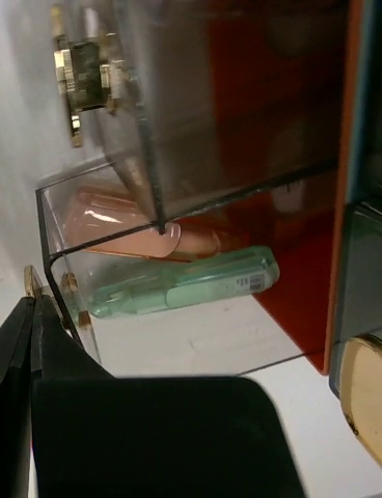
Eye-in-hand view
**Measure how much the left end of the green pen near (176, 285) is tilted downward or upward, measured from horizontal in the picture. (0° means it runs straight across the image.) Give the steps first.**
Ends: left (85, 302); right (278, 266)
Result: Downward by 11°

